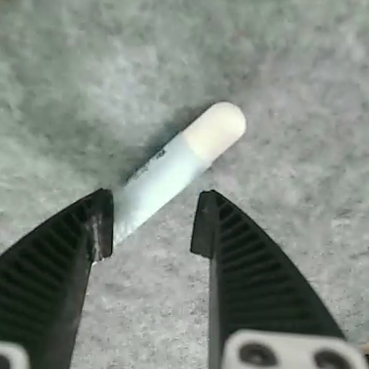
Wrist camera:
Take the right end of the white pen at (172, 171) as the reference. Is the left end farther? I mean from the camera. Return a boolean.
True
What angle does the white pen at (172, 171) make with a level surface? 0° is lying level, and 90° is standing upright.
2 degrees
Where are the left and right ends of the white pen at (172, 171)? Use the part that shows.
(102, 232) and (241, 111)
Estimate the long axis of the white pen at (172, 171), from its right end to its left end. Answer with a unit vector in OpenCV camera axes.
[-0.73, 0.62, 0.29]
